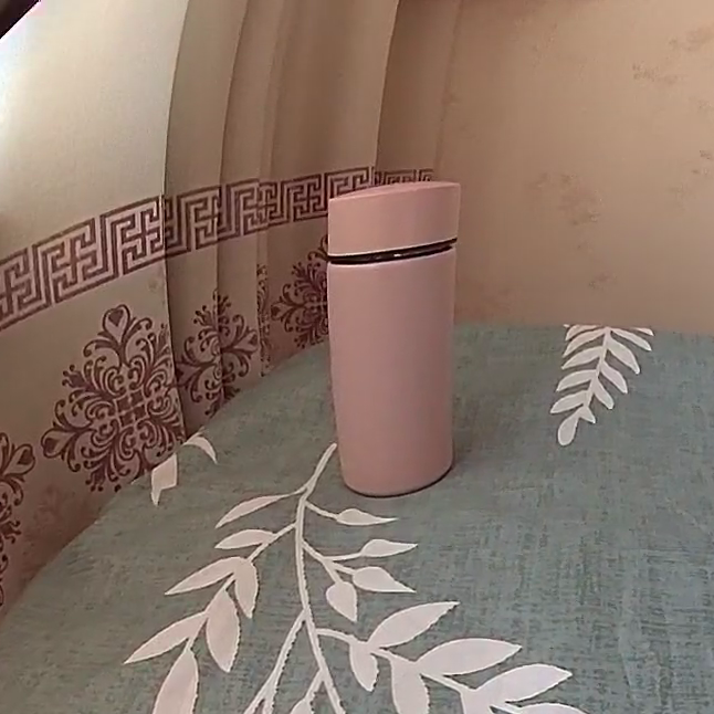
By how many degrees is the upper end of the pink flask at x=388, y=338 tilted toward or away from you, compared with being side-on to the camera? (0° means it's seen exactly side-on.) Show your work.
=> Ends: upper x=392, y=184; lower x=397, y=494
Axis, lower to upper (right, down, forward): [-0.11, -0.94, -0.32]
Result: Toward by 18°.
